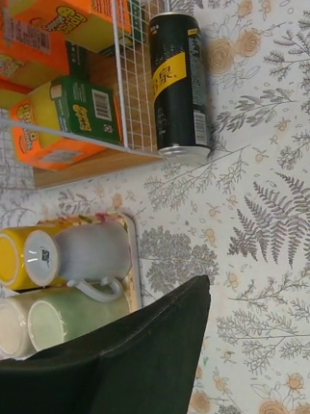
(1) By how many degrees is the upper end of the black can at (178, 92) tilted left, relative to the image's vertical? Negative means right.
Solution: 3
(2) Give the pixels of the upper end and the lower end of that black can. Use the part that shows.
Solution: (173, 12) and (182, 164)
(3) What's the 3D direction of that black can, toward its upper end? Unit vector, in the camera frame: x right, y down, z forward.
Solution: [-0.05, -1.00, 0.06]
